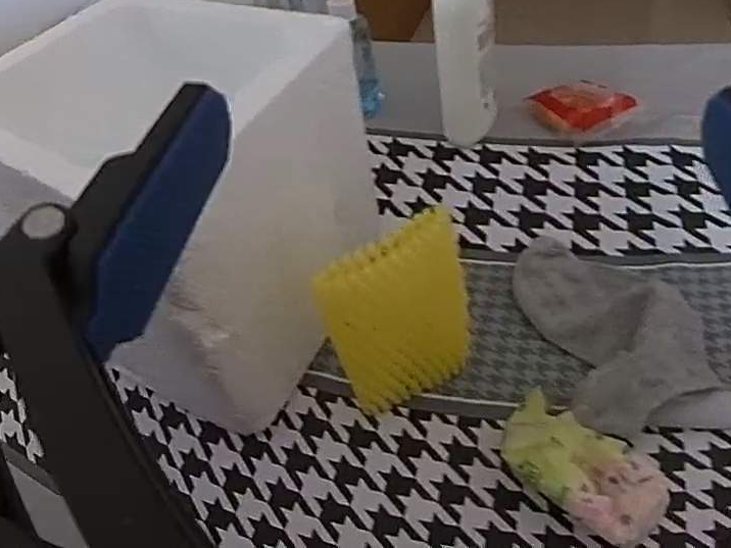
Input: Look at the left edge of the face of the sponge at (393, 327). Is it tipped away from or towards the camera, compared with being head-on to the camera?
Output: Towards the camera.
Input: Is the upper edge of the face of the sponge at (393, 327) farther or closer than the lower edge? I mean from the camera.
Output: Closer.
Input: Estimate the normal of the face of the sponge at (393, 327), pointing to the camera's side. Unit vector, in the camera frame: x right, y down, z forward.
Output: [0.48, 0.60, -0.64]
